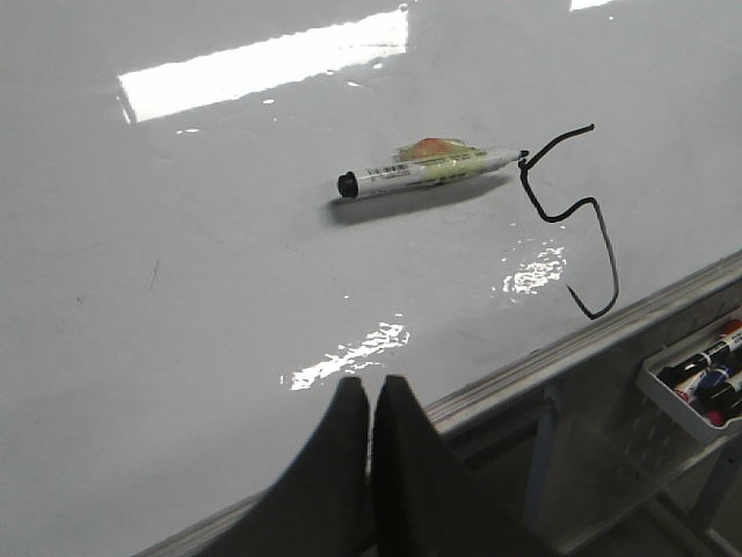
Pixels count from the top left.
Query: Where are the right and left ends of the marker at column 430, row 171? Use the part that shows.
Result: column 527, row 151 and column 338, row 189
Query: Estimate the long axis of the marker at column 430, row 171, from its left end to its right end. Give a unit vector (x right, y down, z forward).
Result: x=0.91, y=-0.23, z=0.33
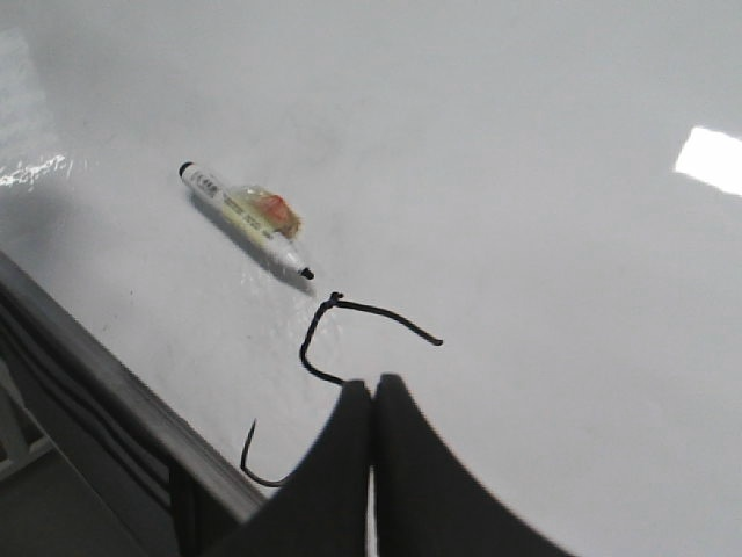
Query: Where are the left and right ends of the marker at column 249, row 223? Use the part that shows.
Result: column 182, row 165 and column 312, row 277
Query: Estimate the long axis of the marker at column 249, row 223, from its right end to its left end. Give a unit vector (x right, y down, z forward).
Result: x=-0.70, y=-0.57, z=0.42
